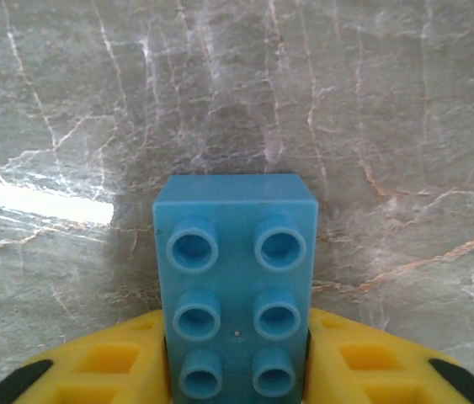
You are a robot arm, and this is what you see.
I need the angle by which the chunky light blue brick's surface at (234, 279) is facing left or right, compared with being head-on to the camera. right by 3 degrees
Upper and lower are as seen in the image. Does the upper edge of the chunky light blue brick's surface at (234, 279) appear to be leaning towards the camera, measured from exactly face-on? yes
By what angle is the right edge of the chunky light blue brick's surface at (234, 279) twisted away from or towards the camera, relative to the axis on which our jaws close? away from the camera by 3 degrees
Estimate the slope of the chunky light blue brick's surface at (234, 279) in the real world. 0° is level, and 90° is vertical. 3 degrees
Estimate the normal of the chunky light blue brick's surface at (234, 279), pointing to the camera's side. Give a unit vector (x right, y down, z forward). (0.05, 0.31, -0.95)
